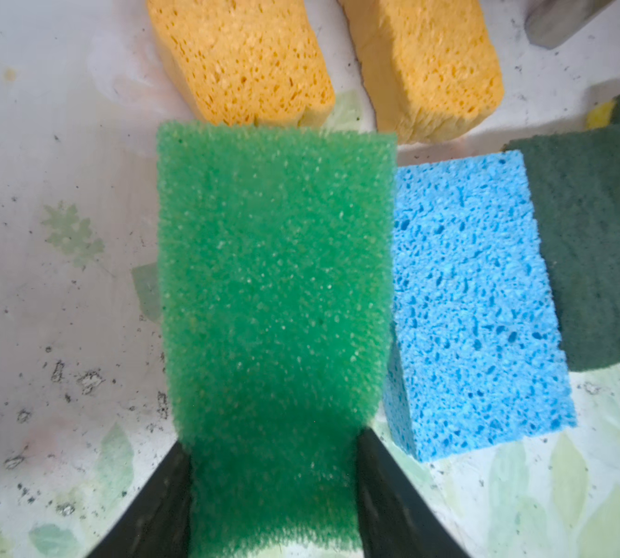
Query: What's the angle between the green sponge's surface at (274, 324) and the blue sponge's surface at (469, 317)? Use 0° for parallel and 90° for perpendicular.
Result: 5 degrees.
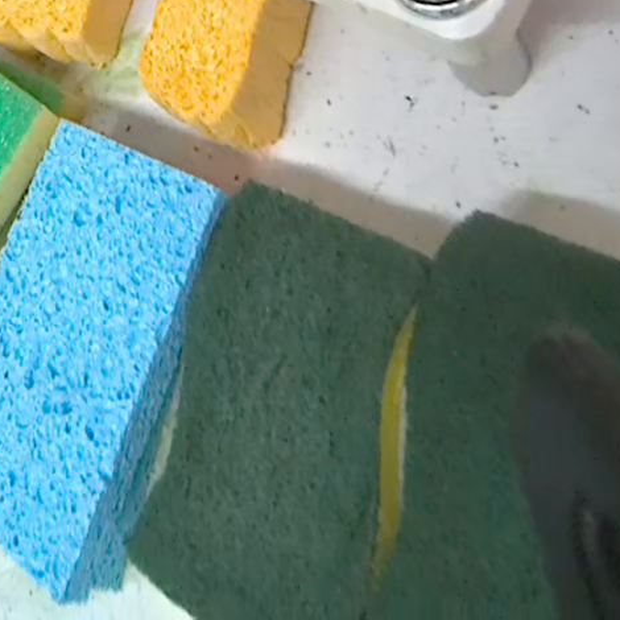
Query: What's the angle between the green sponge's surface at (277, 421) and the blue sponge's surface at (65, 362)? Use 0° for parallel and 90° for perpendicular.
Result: 2 degrees.
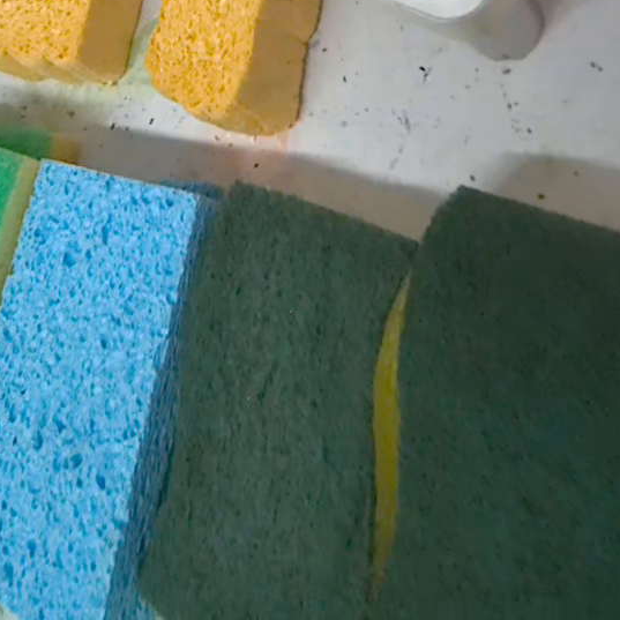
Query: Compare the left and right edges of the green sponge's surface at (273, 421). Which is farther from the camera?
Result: Left.
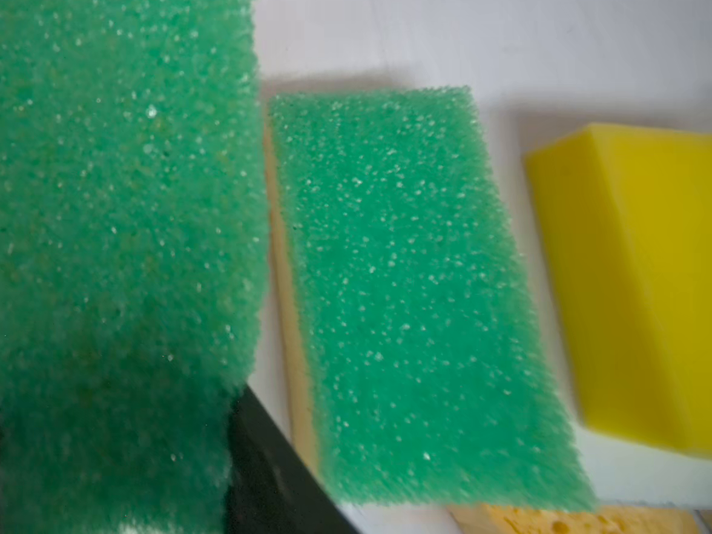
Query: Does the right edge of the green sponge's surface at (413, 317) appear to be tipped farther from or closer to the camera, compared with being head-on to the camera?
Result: Farther.
